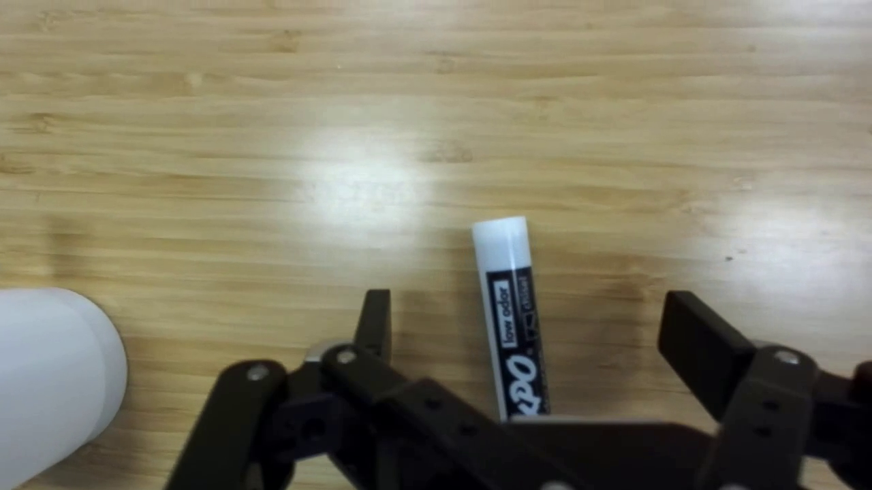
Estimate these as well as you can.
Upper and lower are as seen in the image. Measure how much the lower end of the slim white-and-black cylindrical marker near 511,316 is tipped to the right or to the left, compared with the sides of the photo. right by 7°
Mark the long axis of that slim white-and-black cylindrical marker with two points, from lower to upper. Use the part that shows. 524,419 and 498,219
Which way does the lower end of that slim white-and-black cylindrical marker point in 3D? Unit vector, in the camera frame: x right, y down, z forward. (0.13, 0.99, -0.02)
